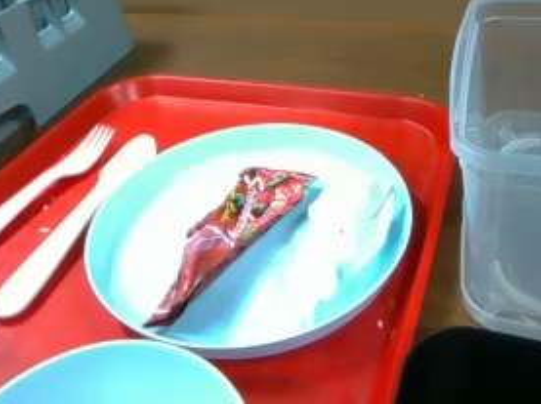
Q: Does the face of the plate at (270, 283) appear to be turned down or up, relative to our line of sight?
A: up
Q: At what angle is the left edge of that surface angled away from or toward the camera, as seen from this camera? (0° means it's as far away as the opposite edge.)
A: 11 degrees away from the camera
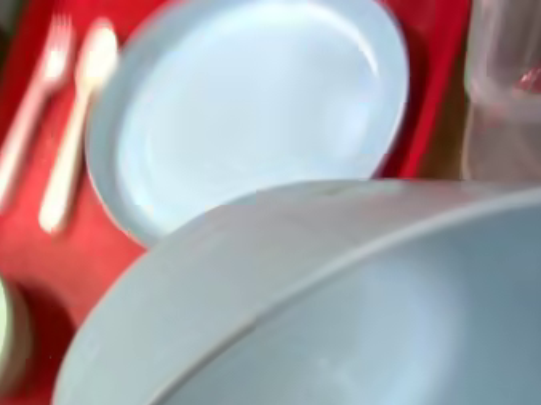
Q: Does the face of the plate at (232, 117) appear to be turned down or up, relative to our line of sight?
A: up
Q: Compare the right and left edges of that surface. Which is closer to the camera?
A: the right edge
